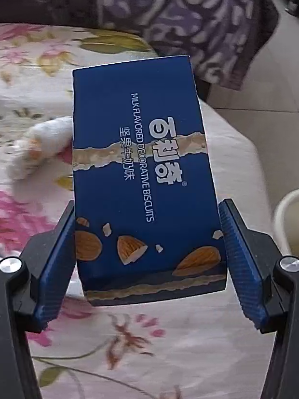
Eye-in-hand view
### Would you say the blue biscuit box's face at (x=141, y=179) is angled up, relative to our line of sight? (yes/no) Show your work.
Normal (right, down, forward): (-0.03, -0.17, -0.99)
Result: Yes

